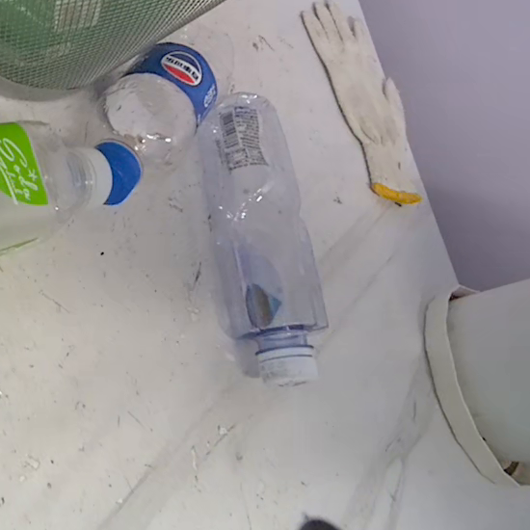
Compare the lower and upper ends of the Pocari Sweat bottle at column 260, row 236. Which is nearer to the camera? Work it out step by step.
Ends: upper column 231, row 96; lower column 291, row 385
Axis, lower to upper (right, down, forward): (-0.17, -0.96, 0.23)
Result: The lower end

